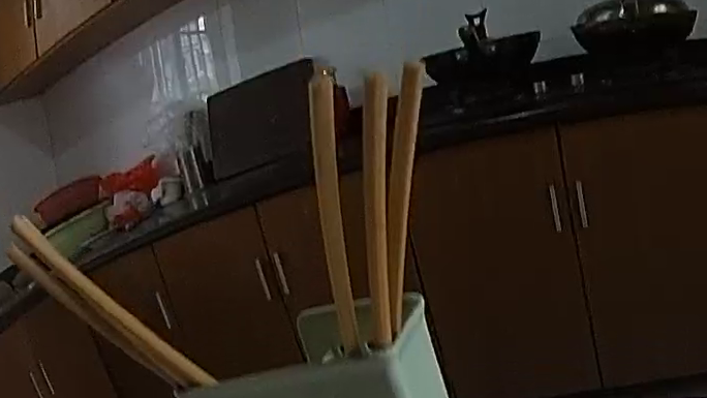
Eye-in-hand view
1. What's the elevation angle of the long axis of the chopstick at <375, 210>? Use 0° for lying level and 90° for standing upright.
64 degrees
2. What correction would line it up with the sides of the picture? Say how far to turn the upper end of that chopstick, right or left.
turn it 2 degrees right
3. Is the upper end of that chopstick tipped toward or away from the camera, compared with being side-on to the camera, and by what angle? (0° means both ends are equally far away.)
35 degrees toward
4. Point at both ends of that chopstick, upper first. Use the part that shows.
<376, 72> and <385, 348>
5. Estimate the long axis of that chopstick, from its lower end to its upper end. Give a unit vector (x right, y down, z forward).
[-0.07, -0.85, -0.53]
